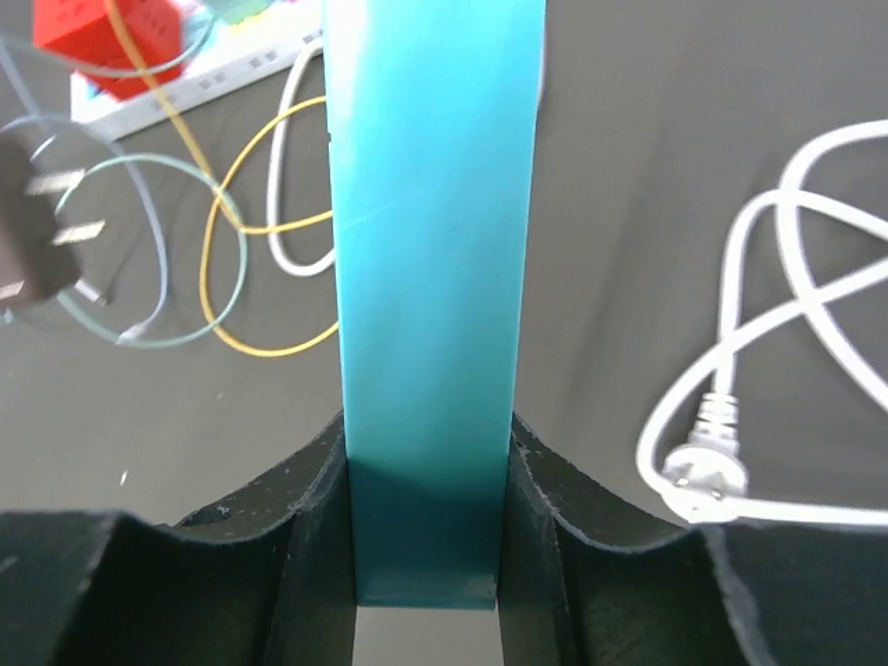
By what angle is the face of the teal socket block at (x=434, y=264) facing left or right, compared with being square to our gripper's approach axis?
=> left by 2 deg
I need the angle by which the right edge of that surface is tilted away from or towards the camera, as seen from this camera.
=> towards the camera by 2 deg
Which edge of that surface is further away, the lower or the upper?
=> the lower edge
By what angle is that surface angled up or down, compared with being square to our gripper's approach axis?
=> up by 29 deg
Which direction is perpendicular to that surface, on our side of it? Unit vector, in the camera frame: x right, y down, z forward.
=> [-0.02, 0.36, -0.93]
